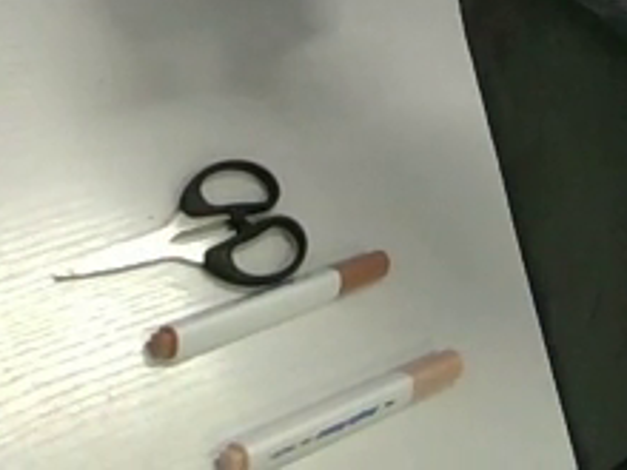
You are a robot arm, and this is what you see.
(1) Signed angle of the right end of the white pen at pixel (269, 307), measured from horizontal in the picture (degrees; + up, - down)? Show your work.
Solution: Ends: right (390, 261); left (147, 353)
Result: 21
